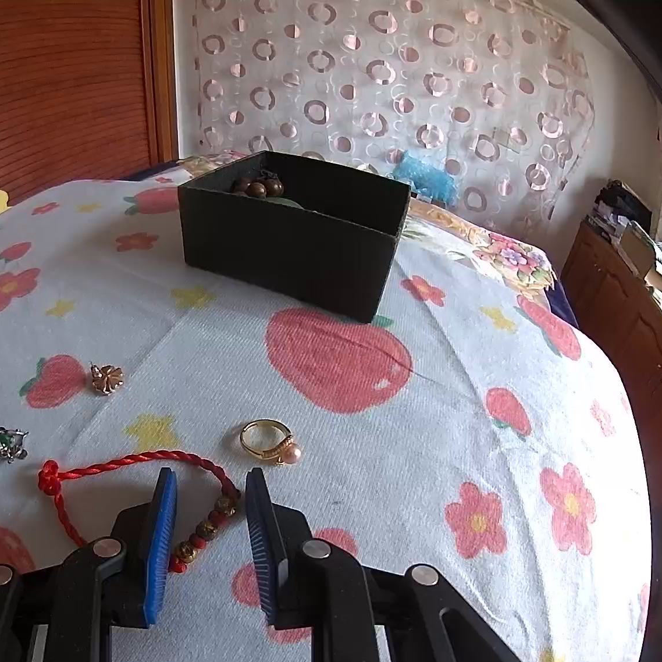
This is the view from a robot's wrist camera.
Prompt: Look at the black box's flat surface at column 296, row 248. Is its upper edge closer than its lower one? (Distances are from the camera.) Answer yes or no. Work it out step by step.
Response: Normal (right, down, forward): x=-0.29, y=0.57, z=-0.77
Result: Yes.

